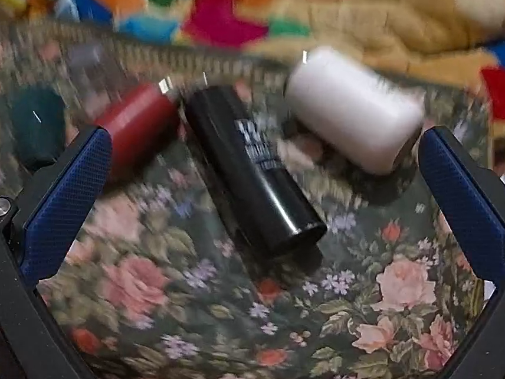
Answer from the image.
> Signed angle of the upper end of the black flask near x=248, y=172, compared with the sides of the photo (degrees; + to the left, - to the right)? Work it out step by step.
Ends: upper x=202, y=87; lower x=297, y=255
Result: 30
